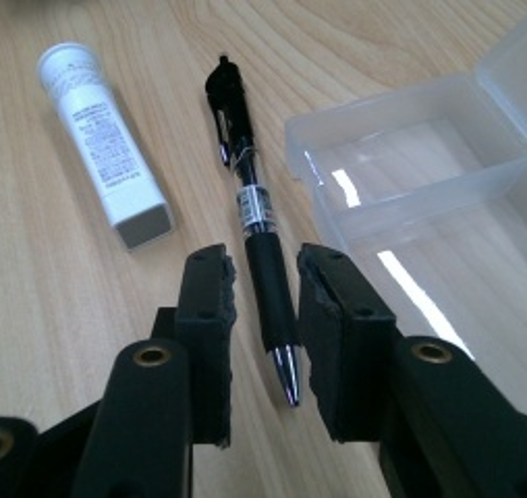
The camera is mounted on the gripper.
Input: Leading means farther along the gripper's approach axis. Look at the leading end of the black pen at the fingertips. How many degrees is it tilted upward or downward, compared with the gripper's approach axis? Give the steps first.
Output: Ends: upper x=219, y=55; lower x=296, y=405
Axis, lower to upper (right, down, forward): [-0.19, -0.86, 0.48]
Fingers: [-0.08, -0.31, 0.95]
Result: Upward by 42 deg.
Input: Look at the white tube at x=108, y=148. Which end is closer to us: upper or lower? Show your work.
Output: Ends: upper x=56, y=44; lower x=153, y=239
Axis, lower to upper (right, down, forward): [-0.49, -0.79, 0.38]
Result: The lower end.
